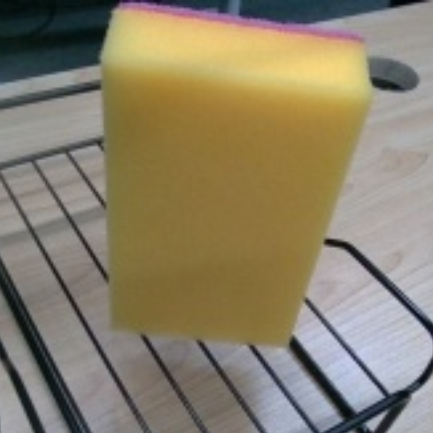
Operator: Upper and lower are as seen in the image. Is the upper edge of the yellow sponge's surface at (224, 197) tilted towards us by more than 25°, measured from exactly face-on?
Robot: yes
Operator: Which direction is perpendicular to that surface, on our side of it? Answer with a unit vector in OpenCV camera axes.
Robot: (-0.04, 0.63, -0.77)
